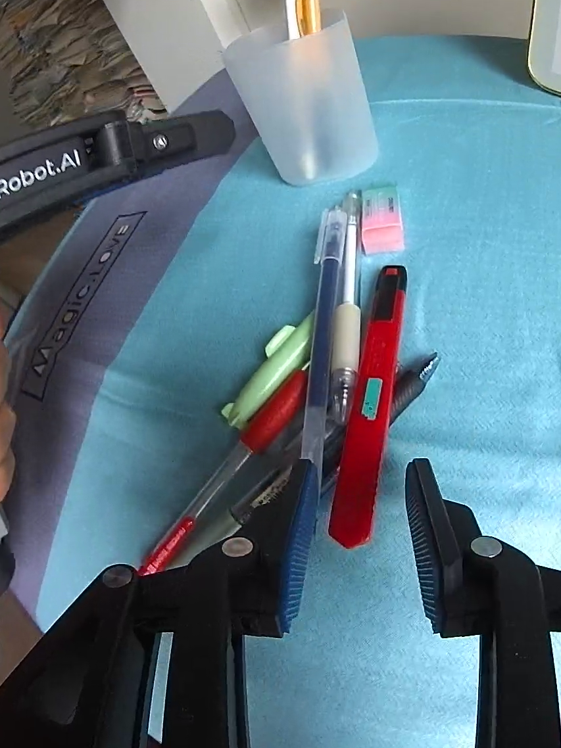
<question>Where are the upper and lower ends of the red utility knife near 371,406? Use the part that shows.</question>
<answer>394,265 and 347,548</answer>
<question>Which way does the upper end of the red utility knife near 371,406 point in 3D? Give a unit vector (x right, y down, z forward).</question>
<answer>x=0.26, y=-0.84, z=0.47</answer>
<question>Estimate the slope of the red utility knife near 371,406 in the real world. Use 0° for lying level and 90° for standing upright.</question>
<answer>8 degrees</answer>
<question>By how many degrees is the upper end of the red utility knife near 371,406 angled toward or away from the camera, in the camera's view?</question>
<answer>30 degrees away from the camera</answer>
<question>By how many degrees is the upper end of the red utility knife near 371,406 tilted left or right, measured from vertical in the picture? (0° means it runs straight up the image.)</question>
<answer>9 degrees right</answer>
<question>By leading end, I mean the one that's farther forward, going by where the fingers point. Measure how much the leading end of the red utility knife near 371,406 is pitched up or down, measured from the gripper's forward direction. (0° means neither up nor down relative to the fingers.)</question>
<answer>43 degrees up</answer>
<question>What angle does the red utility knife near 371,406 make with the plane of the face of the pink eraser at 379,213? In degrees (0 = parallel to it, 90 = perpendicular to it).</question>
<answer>8 degrees</answer>
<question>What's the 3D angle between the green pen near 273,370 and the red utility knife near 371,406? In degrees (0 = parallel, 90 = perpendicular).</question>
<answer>32 degrees</answer>
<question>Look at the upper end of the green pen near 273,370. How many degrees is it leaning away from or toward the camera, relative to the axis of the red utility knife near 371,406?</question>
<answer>26 degrees toward the camera</answer>
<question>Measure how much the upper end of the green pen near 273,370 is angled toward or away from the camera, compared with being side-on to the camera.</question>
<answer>2 degrees away from the camera</answer>
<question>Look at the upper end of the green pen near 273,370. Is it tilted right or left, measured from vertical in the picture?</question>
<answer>Right</answer>
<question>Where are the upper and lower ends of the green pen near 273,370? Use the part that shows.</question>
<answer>316,315 and 231,426</answer>
